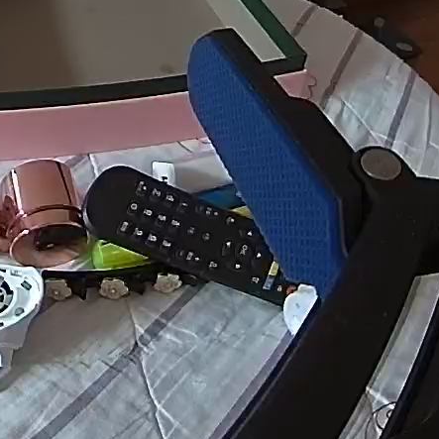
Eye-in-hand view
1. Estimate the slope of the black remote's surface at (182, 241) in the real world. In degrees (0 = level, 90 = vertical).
25 degrees
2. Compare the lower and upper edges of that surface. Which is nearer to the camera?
lower
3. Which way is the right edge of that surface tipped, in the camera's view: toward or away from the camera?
away
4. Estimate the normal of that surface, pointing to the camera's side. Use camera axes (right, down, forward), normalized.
x=0.37, y=-0.26, z=-0.89
